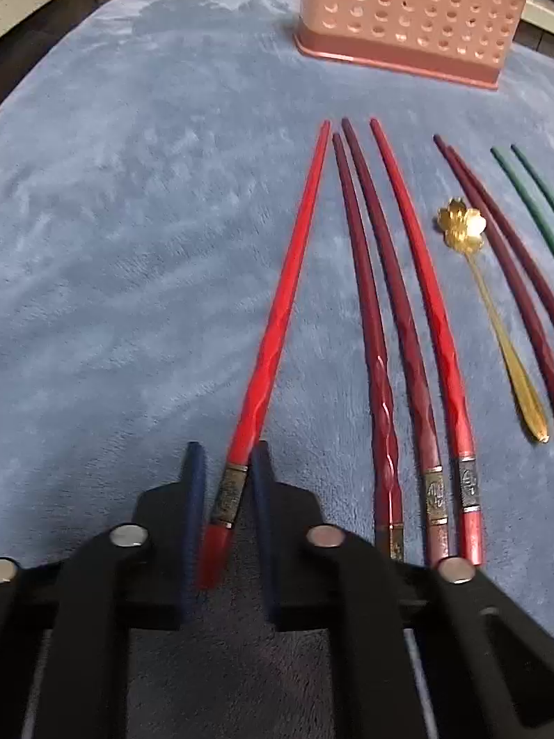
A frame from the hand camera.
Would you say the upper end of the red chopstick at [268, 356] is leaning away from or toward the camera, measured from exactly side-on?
Away from the camera

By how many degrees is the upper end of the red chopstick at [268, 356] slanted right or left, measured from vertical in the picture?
15° right

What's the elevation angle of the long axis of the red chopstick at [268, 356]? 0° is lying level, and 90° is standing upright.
0°

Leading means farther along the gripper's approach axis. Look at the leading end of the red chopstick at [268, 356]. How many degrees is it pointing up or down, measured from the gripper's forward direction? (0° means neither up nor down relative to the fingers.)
46° up

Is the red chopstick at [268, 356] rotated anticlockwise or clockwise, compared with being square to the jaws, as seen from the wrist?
Clockwise

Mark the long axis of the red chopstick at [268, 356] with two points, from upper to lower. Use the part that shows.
[327, 120] and [199, 589]

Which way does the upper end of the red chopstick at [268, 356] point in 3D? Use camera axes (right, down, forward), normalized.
(0.23, -0.87, 0.43)

